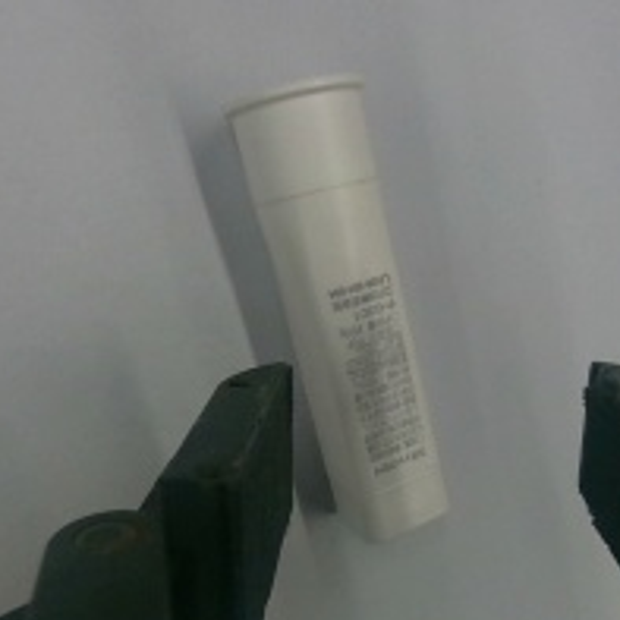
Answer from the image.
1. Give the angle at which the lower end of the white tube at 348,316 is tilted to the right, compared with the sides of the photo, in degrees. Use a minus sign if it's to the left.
14
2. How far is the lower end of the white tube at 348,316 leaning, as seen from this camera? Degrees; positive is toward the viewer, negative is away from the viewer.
-14
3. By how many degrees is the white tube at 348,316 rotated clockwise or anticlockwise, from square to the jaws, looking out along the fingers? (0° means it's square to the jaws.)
13° anticlockwise
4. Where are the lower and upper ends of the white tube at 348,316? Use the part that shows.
402,534 and 290,85
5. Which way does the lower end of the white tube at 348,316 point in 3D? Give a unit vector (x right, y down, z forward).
[0.25, 0.95, 0.19]
